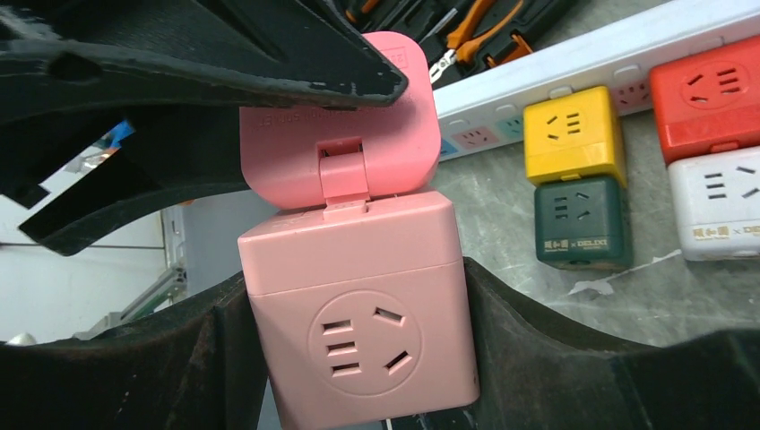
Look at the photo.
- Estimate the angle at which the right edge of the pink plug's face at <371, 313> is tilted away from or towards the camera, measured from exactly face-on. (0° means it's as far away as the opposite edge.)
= towards the camera by 2°
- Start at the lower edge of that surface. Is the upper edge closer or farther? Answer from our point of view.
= closer
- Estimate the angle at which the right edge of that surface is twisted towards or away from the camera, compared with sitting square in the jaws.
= away from the camera by 1°
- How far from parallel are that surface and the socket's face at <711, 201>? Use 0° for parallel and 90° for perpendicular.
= 45°
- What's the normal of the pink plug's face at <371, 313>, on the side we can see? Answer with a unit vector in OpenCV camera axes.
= [-0.01, 0.13, -0.99]
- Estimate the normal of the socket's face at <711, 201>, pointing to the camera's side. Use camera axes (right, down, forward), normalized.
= [-0.64, -0.20, -0.74]
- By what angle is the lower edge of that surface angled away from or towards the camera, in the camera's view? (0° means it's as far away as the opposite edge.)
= towards the camera by 13°
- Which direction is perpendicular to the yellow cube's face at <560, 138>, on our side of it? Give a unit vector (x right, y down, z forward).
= [-0.63, -0.24, -0.74]
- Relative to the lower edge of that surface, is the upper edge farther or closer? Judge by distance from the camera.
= farther
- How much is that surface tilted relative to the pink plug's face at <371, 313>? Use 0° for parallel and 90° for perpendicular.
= 45°
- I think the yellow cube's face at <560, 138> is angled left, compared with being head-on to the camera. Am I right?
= yes
